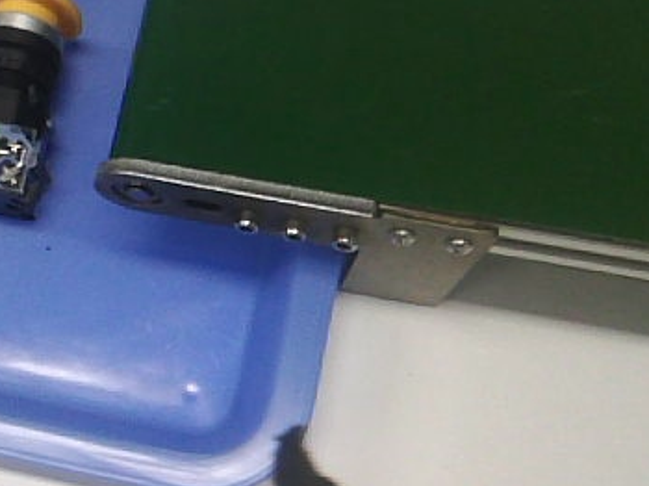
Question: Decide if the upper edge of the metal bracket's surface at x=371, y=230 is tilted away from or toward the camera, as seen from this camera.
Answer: toward

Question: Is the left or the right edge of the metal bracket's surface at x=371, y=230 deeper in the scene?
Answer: left

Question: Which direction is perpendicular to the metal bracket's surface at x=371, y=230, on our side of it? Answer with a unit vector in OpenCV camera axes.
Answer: x=-0.11, y=0.92, z=-0.38

